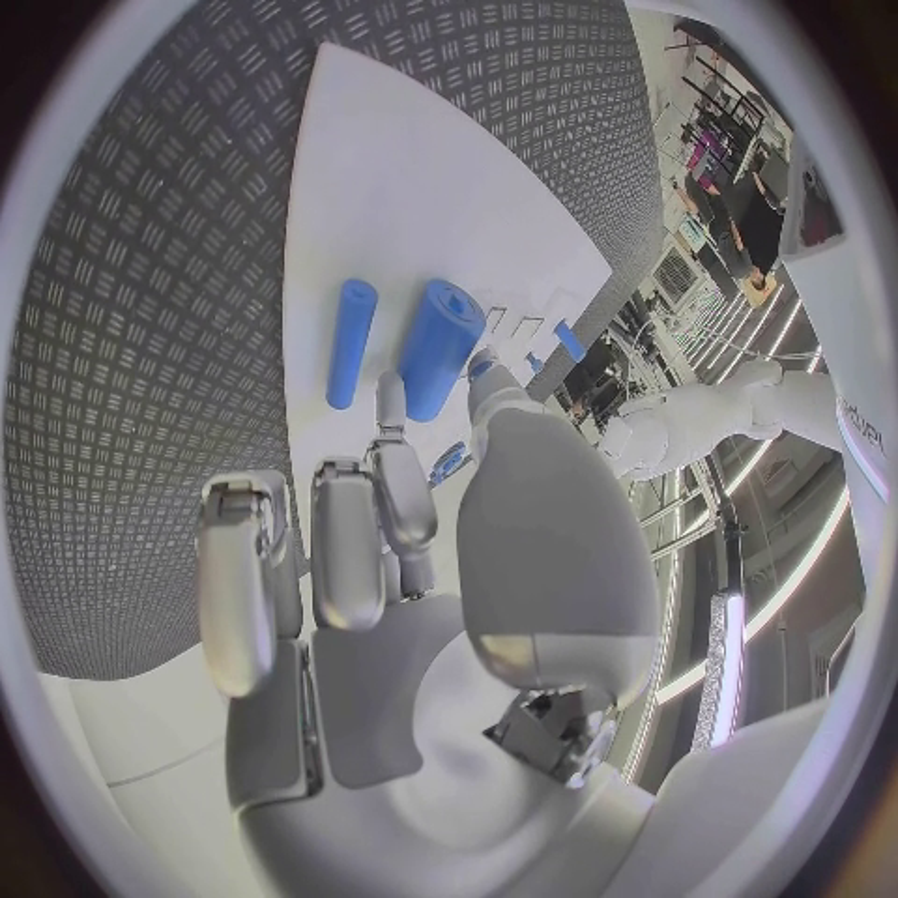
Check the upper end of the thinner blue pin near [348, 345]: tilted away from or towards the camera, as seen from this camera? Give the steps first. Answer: Ends: upper [362, 281]; lower [337, 409]
Axis, lower to upper (right, down, forward): (0.44, -0.56, -0.70)
Result: Towards
